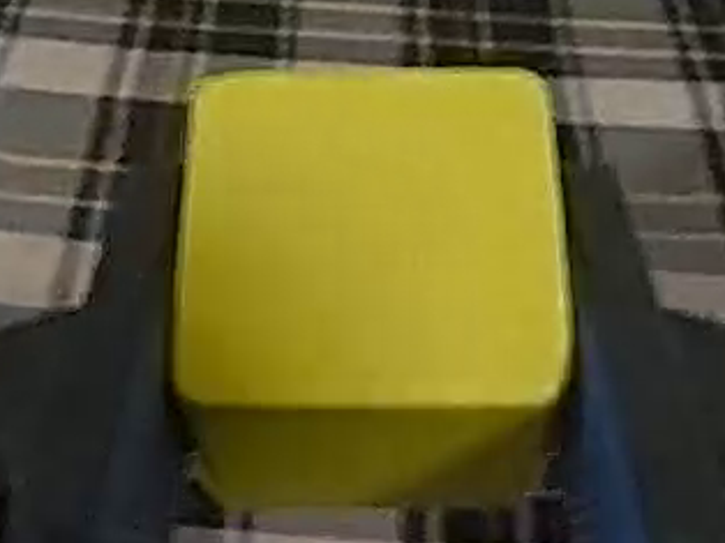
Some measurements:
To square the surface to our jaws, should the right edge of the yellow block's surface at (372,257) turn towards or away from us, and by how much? turn it 3 degrees away from us
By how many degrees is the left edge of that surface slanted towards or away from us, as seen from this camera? 2 degrees away
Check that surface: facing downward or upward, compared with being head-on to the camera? up
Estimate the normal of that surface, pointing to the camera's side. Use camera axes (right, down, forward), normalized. x=-0.04, y=-0.46, z=-0.89
